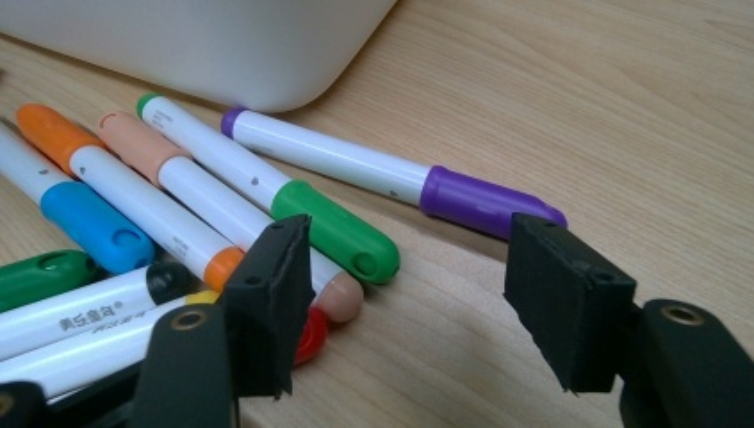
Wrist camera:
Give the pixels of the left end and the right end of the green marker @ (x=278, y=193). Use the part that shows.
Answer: (x=139, y=101) and (x=396, y=271)
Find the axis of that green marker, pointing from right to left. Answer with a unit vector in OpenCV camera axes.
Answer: x=-0.80, y=-0.49, z=0.35
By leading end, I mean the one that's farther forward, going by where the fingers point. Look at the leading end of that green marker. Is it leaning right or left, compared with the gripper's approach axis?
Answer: Left
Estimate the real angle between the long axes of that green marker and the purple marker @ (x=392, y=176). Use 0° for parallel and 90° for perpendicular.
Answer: 12 deg
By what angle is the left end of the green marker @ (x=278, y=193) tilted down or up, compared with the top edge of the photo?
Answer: Up by 33 deg
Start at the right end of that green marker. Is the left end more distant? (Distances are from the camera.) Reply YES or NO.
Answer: YES
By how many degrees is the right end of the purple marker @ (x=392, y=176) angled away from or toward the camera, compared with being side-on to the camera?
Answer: Toward by 19 deg
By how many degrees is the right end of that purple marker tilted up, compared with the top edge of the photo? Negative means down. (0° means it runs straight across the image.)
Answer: -18
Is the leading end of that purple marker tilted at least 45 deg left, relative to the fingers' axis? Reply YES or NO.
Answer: YES
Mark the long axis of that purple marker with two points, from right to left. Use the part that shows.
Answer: (x=563, y=231) and (x=222, y=122)
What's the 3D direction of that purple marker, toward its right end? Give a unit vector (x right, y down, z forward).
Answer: x=0.91, y=0.32, z=-0.28
